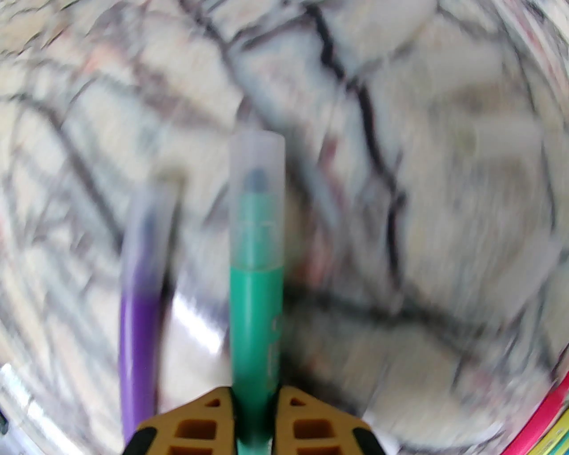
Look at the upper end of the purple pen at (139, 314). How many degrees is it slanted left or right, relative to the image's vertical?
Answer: 4° right
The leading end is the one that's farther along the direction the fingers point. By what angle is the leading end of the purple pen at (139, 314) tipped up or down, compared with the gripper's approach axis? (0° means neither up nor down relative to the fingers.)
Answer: 66° up
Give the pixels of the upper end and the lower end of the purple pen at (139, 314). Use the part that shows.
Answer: (156, 180) and (140, 443)
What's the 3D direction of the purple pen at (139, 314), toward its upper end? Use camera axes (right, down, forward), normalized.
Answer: x=0.18, y=-0.98, z=-0.04
